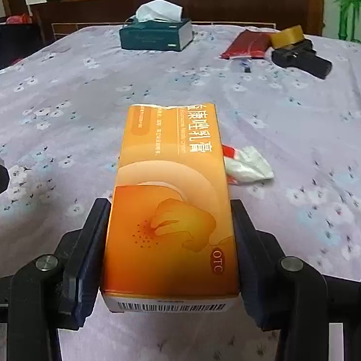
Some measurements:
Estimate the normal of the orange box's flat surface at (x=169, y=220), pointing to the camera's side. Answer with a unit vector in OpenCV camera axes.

(0.01, -0.61, -0.79)

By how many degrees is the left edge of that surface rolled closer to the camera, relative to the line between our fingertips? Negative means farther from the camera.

-2

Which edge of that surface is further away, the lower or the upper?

The upper edge

